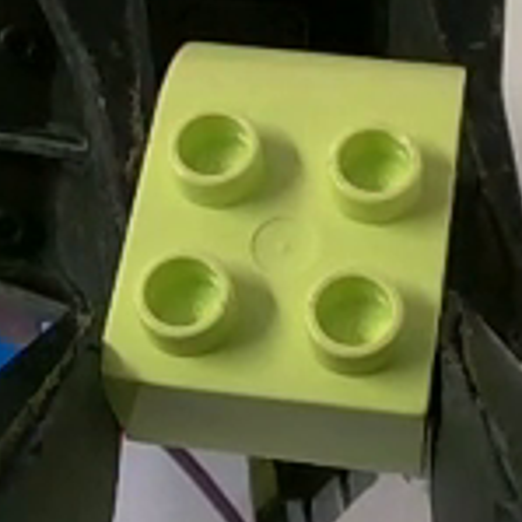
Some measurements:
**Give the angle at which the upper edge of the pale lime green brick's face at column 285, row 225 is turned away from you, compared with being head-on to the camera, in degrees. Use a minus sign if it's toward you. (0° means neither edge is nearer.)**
26

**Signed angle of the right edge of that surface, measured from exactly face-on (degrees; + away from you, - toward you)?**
-2

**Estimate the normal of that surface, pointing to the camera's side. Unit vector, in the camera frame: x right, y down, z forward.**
x=-0.04, y=-0.41, z=-0.91

